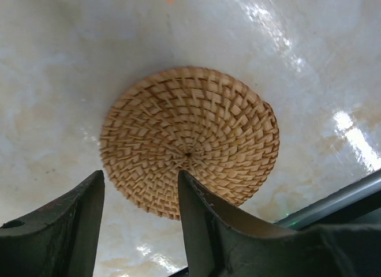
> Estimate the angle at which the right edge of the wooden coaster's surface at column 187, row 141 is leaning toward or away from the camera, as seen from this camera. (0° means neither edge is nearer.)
2° away from the camera.
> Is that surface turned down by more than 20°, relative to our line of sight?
Yep.
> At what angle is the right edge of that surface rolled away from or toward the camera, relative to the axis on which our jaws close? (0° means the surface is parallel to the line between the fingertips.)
6° toward the camera.
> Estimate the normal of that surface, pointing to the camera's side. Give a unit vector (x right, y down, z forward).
[0.05, 0.49, -0.87]
